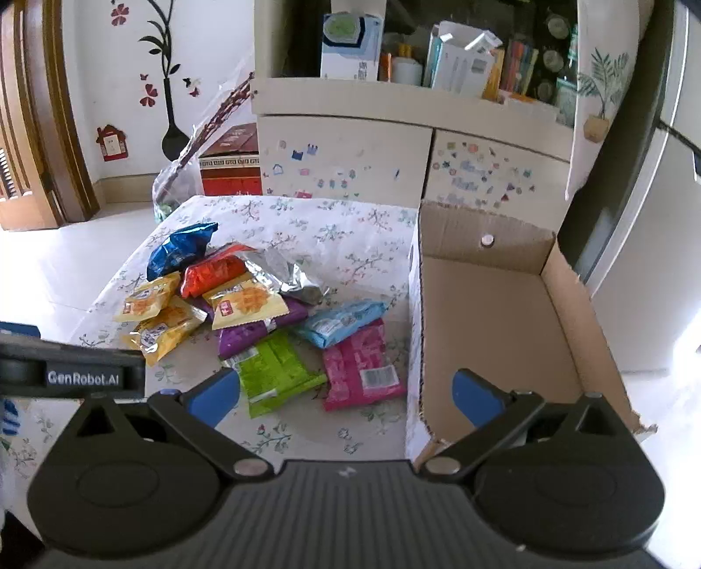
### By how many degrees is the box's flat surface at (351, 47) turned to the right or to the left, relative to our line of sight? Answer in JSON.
{"direction": "left", "degrees": 5}

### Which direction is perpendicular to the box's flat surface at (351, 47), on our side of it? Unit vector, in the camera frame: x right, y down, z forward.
(-0.10, 0.65, -0.76)

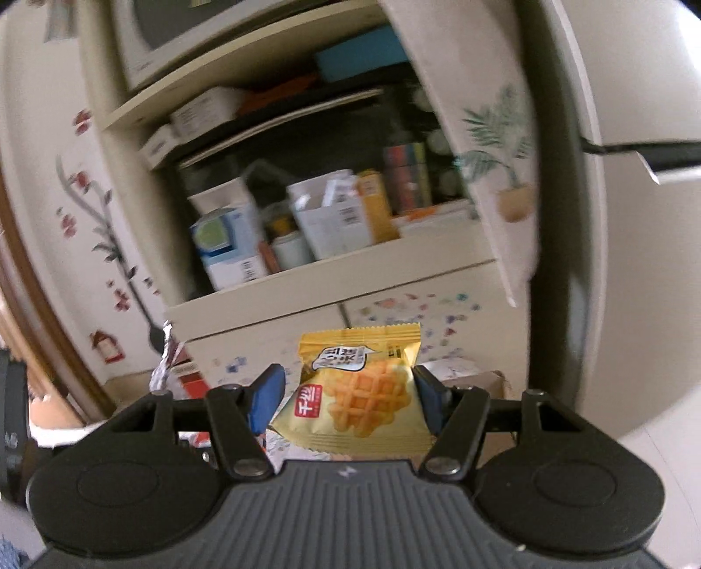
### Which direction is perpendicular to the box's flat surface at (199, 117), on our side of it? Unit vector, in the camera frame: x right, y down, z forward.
(-0.16, 0.40, -0.90)

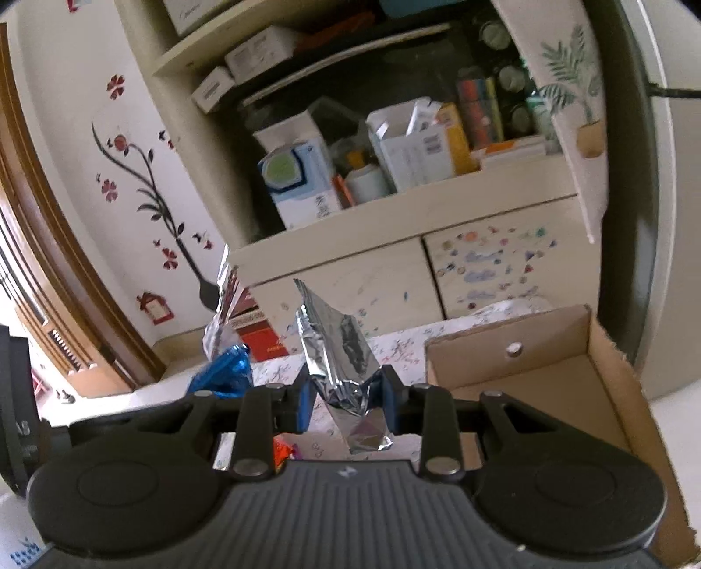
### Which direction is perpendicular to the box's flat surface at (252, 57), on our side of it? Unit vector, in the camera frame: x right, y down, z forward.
(-0.25, 0.54, -0.80)

